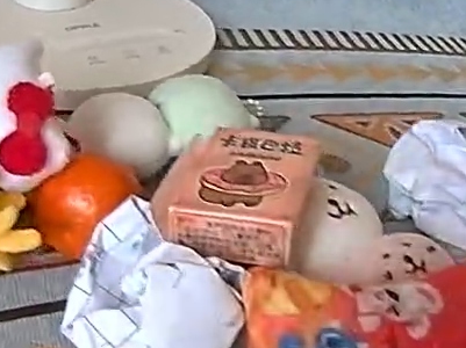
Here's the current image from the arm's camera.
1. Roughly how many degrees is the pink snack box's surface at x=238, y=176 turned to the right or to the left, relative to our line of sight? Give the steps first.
Normal (right, down, forward): x=-0.02, y=-0.84, z=-0.54
Result: 1° left
